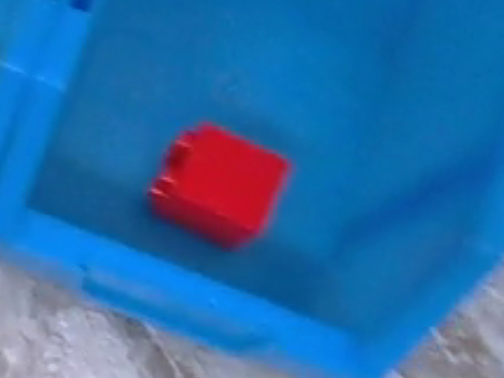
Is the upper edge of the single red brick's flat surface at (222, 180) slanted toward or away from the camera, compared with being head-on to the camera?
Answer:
Away.
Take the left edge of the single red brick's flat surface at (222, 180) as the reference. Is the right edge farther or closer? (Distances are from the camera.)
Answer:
Farther.
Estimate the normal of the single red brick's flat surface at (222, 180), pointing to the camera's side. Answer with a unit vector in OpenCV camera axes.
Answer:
x=0.32, y=-0.29, z=-0.90
